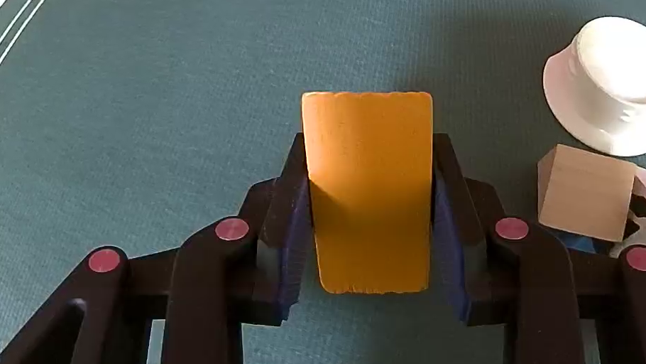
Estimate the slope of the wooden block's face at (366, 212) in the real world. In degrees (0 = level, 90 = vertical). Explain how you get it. Normal (right, down, forward): x=-0.14, y=0.49, z=-0.86
Up: x=-0.11, y=-0.43, z=-0.90
Result: 55°
